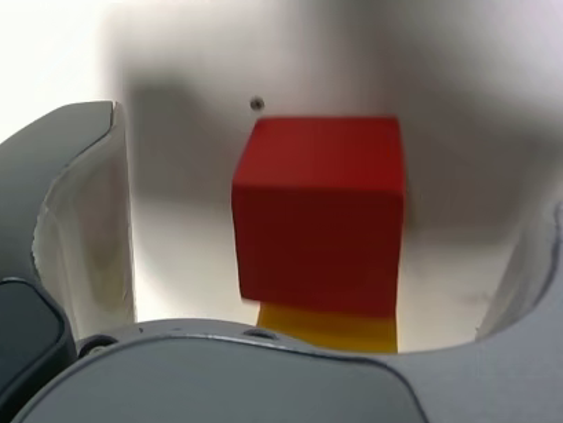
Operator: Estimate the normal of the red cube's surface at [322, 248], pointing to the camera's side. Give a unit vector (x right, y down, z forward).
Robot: [-0.11, 0.53, -0.84]
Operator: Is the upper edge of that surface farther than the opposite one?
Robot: no
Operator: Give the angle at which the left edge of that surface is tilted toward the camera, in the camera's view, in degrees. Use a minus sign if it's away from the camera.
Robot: -4
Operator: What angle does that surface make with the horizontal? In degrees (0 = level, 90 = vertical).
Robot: 3°
